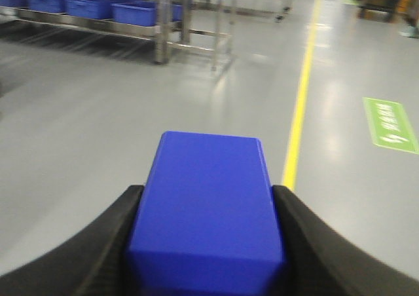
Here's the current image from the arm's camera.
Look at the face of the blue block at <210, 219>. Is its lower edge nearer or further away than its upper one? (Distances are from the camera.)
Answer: Nearer
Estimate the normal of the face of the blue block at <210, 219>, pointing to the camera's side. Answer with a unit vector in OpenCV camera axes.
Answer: x=0.07, y=-0.86, z=-0.51
